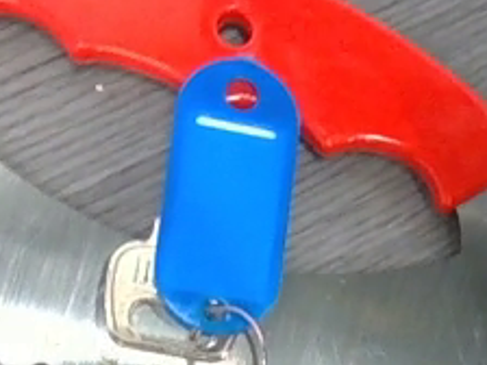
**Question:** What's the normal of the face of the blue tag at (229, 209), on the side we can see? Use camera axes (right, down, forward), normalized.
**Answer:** x=0.08, y=-0.29, z=-0.95

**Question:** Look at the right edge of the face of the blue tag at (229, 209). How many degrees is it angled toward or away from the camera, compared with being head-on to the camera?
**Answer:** 4 degrees away.

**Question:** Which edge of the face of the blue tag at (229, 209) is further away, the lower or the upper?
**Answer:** Upper.

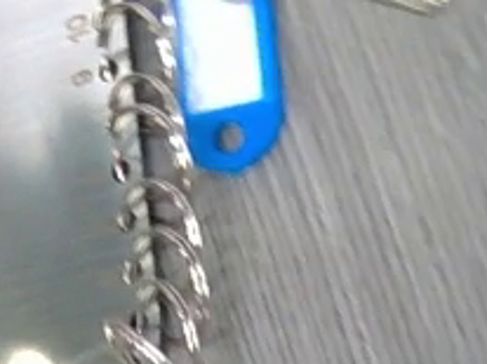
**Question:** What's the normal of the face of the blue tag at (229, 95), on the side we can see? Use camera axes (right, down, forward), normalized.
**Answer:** x=-0.34, y=-0.31, z=-0.89

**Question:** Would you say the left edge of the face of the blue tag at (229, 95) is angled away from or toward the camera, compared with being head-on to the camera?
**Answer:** Away.

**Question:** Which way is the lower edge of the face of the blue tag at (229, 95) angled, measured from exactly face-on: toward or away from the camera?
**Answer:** Toward.

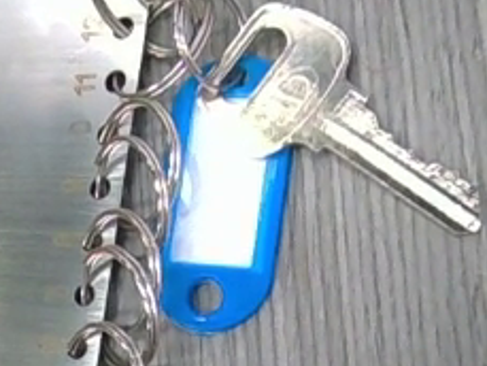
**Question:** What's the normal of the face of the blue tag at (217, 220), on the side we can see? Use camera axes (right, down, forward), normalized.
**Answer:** x=-0.22, y=-0.33, z=-0.92

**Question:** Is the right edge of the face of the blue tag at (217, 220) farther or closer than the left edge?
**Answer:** Closer.

